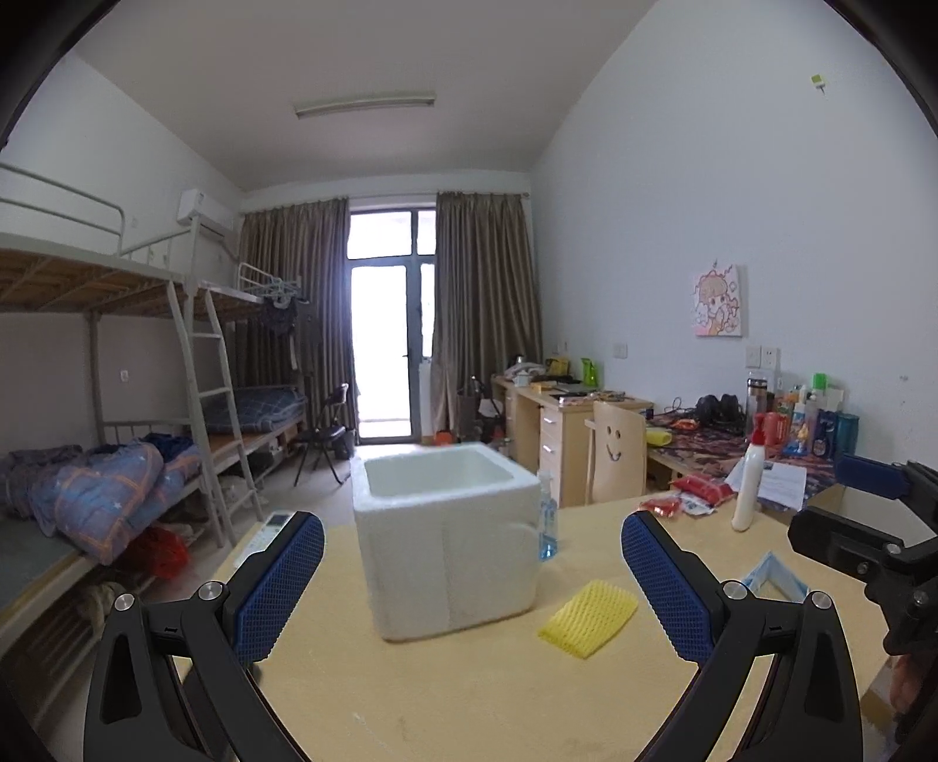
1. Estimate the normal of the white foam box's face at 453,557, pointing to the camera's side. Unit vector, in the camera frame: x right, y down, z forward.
x=0.34, y=0.07, z=-0.94
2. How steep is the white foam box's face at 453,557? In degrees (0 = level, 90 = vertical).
89 degrees
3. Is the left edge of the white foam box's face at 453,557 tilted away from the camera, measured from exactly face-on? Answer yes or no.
No
